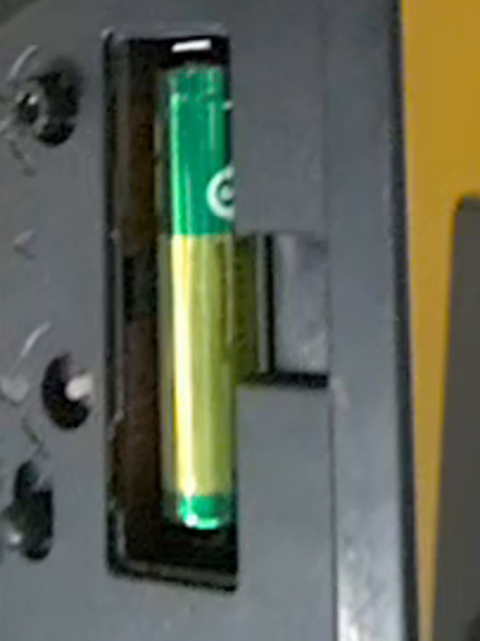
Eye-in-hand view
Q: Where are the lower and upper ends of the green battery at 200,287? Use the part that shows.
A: 204,533 and 198,58
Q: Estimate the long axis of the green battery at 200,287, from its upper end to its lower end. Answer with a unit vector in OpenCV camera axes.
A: (0.04, 0.99, 0.14)
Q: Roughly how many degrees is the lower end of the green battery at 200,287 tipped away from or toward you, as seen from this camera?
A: Away from me by 7°.
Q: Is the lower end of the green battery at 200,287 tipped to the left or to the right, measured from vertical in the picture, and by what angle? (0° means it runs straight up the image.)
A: To the right by 1°.
